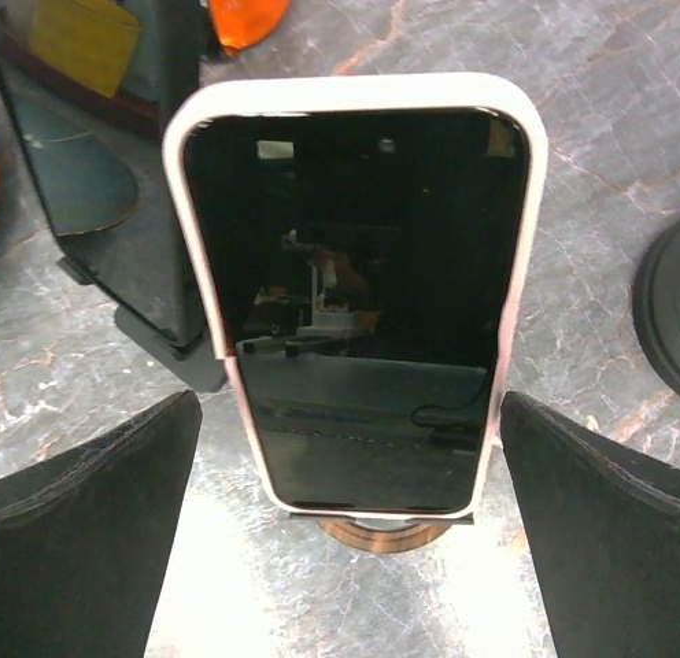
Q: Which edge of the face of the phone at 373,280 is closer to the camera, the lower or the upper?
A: The upper edge
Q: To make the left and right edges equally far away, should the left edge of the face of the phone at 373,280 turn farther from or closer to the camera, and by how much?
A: Turn it closer to the camera by 2 deg
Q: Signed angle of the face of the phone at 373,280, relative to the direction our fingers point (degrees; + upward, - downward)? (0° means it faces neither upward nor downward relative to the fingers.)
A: 7
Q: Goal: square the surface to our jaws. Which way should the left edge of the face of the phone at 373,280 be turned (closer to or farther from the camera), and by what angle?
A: Turn it closer to the camera by 3 deg
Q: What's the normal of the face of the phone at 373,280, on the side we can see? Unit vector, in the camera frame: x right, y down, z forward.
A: (-0.07, 0.67, -0.74)
